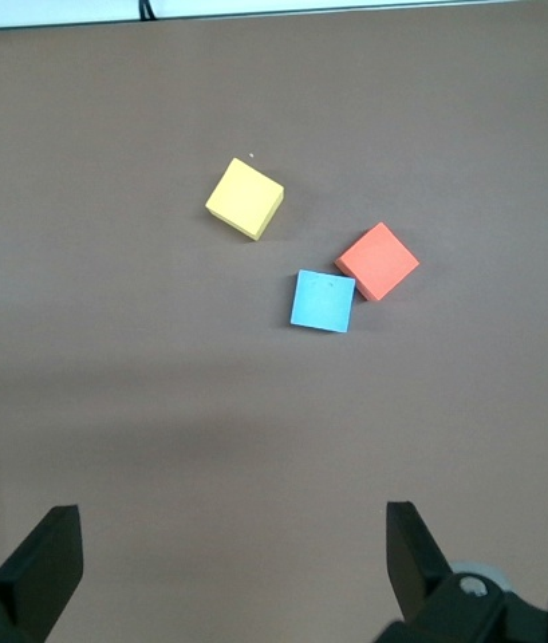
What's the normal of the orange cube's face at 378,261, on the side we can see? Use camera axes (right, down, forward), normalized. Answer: (-0.03, 0.04, -1.00)
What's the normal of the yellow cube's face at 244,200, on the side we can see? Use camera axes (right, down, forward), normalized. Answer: (-0.02, 0.05, -1.00)
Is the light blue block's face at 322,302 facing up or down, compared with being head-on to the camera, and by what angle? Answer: 0°.
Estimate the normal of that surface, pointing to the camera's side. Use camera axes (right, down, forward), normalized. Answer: (-0.05, 0.04, -1.00)
